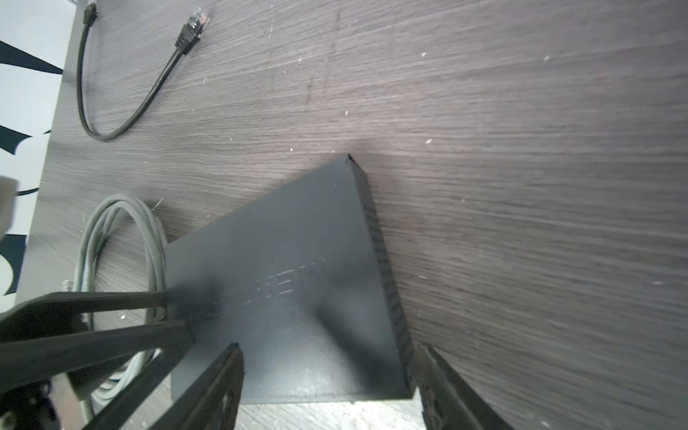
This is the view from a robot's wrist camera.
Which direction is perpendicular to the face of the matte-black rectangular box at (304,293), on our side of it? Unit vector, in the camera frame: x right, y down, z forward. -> [-0.42, -0.14, -0.90]
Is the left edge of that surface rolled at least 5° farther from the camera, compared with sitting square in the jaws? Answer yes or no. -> yes
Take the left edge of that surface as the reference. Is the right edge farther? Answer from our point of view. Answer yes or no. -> no
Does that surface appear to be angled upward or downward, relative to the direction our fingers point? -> up
